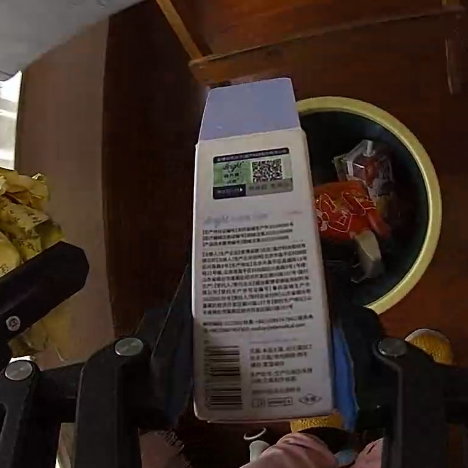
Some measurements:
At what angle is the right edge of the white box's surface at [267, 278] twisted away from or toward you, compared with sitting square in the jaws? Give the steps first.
Normal (right, down, forward): (-0.16, -0.38, -0.91)
Line between the fingertips: (1.00, 0.01, -0.08)
Result: 6° toward me
